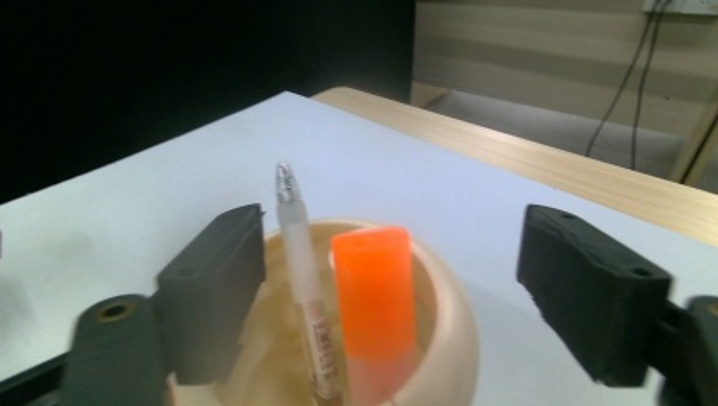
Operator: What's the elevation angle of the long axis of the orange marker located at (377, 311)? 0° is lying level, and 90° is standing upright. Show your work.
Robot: Ends: lower (385, 404); upper (369, 229)
Axis, upper to lower (right, down, forward): (0.09, 0.96, 0.25)
Up: (-0.09, -0.79, -0.61)
Result: 67 degrees
